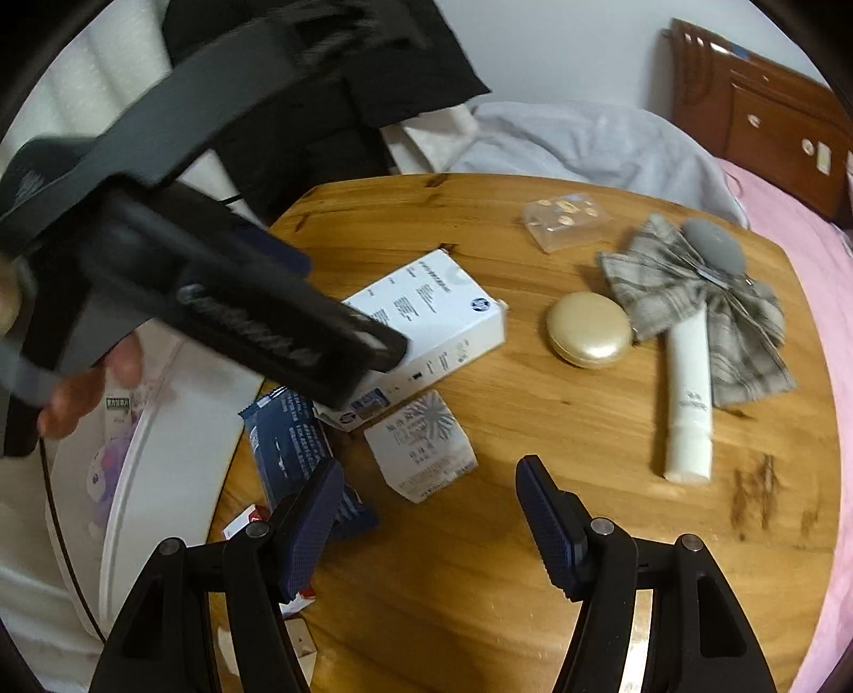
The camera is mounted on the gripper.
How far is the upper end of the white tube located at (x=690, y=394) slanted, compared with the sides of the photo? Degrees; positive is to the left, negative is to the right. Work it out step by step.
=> Ends: upper (x=681, y=306); lower (x=687, y=483)
Result: 2
